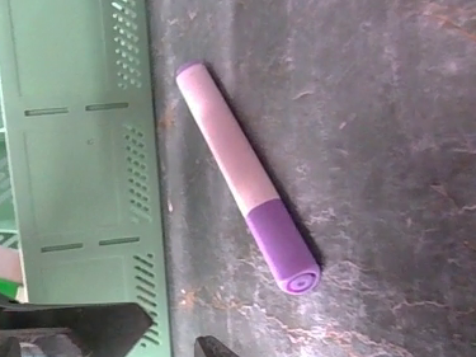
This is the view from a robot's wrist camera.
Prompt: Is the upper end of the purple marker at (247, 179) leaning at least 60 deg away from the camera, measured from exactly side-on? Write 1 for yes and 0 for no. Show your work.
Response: Ends: upper (184, 65); lower (308, 291)
Axis, lower to upper (right, down, forward): (-0.34, -0.63, 0.70)
Result: 0

